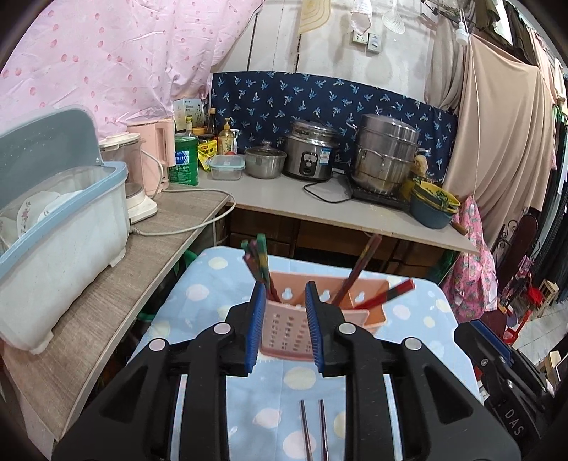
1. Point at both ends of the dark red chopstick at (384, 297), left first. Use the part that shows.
(354, 310) and (413, 282)
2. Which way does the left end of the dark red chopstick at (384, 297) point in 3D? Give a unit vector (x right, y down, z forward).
x=-0.56, y=0.52, z=0.64
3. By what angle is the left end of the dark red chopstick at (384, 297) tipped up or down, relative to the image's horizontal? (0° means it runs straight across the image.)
25 deg down
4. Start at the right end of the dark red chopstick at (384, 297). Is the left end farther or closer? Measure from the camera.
farther
